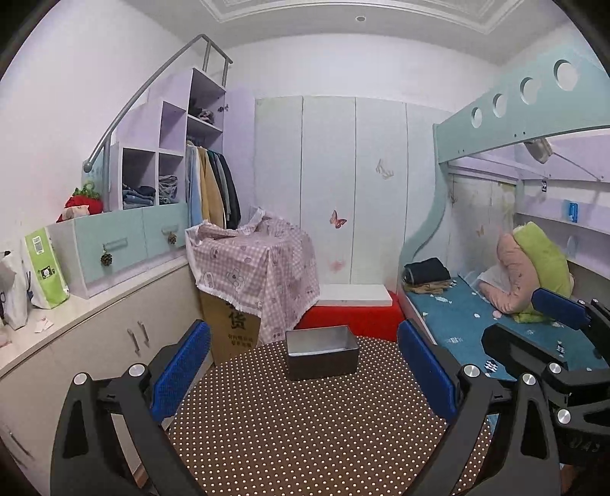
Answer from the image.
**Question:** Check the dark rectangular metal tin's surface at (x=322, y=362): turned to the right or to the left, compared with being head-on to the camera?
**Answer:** right

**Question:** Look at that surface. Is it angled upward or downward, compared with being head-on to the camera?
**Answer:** down

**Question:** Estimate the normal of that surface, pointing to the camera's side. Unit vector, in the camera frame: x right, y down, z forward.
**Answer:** (0.13, 0.19, -0.97)

